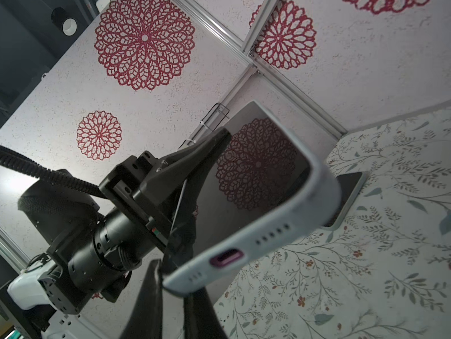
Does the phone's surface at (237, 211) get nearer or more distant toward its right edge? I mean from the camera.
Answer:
nearer
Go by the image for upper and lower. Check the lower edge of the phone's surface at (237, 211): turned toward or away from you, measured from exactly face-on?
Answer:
toward
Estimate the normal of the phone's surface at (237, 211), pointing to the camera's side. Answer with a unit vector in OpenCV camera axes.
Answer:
[-0.64, -0.70, -0.31]
